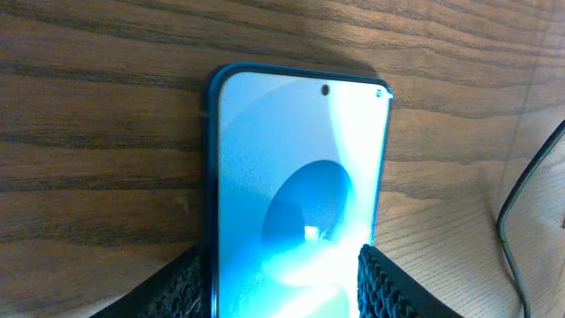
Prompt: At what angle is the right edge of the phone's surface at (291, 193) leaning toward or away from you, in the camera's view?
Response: 33° away from me.

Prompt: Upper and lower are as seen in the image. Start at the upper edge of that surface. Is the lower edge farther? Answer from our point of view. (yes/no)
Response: Yes.

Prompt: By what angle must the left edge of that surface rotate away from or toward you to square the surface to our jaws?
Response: Turn it 30° away from me.

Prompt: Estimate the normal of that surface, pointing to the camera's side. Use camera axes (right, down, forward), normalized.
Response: (0.49, 0.18, -0.85)

